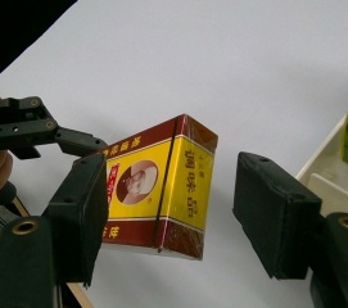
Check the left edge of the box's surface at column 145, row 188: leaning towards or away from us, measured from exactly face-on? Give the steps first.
Normal (right, down, forward): [-0.68, -0.37, -0.63]
Result: away from us
